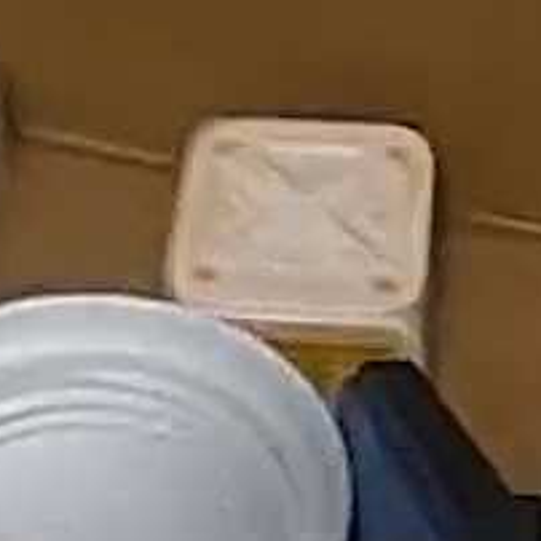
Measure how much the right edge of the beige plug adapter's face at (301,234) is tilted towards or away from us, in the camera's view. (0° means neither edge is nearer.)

3° towards us

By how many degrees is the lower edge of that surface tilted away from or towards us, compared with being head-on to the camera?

39° towards us

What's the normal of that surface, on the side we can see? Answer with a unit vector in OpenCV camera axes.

x=-0.05, y=-0.62, z=-0.78

